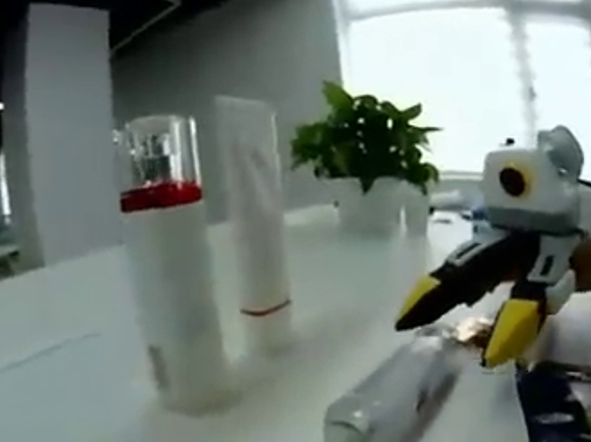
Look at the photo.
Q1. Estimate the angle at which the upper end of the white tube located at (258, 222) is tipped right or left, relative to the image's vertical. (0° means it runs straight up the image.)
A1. Left by 7°

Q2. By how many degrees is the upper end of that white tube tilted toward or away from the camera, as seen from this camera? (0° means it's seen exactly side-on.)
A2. Toward by 5°

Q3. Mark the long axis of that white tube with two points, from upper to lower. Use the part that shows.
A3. (242, 93) and (273, 351)

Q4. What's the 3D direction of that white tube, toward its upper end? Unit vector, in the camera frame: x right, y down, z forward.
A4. x=-0.10, y=-0.99, z=-0.08

